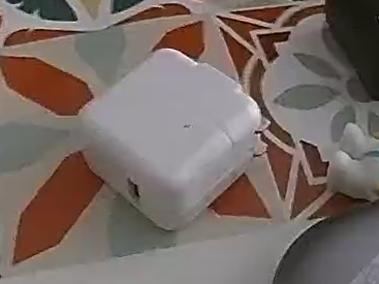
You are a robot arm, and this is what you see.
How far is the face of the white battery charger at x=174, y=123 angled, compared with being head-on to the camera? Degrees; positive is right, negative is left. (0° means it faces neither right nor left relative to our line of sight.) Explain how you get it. Normal (right, down, forward): [-0.01, -0.57, -0.82]
Result: -2
